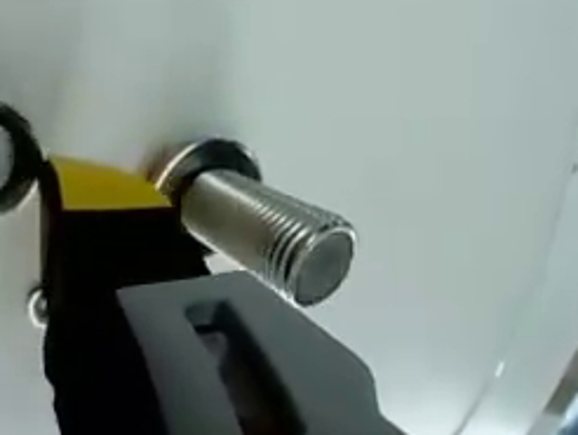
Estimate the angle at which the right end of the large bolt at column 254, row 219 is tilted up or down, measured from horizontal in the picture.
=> 39 degrees down
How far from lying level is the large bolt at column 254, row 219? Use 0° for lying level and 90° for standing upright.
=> 83 degrees
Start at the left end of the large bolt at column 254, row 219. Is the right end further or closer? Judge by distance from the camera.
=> closer
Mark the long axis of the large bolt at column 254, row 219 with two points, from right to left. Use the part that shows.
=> column 338, row 285 and column 167, row 148
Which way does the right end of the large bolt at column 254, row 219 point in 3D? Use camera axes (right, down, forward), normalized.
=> [0.58, 0.42, -0.69]
